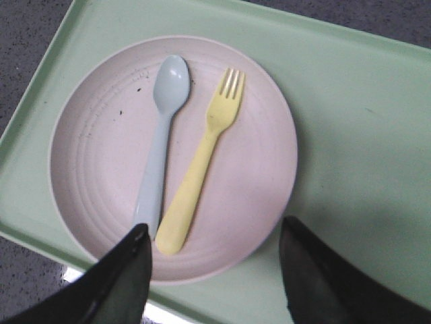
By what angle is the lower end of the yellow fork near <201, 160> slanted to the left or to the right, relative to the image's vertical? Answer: 23° to the left.
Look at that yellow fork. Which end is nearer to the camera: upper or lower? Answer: The lower end.
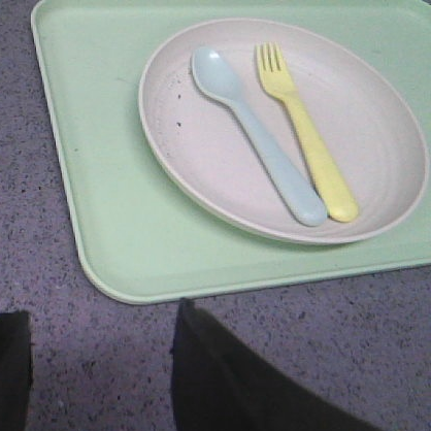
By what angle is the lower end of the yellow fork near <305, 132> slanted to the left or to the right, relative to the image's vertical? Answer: 26° to the right.
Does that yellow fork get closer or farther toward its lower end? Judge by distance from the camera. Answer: Closer.
